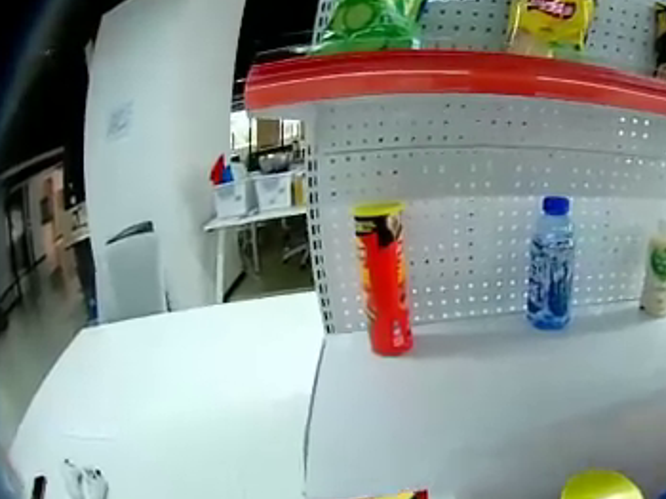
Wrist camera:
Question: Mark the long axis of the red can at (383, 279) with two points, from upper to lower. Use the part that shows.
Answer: (378, 202) and (394, 355)

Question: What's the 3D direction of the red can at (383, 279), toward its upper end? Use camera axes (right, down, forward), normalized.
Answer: [-0.14, -0.95, -0.26]

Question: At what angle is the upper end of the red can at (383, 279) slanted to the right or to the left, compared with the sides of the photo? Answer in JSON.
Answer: {"direction": "left", "degrees": 6}

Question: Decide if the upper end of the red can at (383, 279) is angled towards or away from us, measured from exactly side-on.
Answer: Towards.

